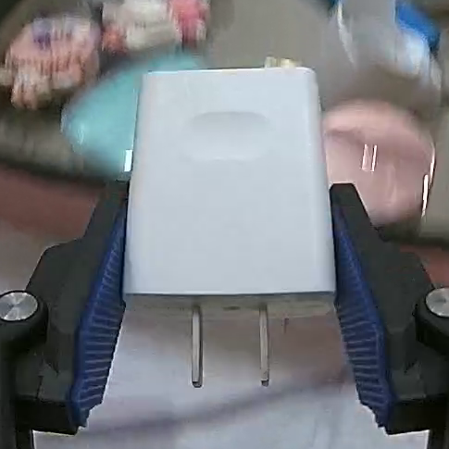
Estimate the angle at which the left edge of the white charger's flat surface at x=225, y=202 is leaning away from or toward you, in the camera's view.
4 deg away from me

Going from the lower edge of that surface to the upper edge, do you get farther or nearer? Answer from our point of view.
farther

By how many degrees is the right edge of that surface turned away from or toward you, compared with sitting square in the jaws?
4 deg toward me

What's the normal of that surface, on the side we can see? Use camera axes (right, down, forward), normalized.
[-0.07, -0.34, -0.94]

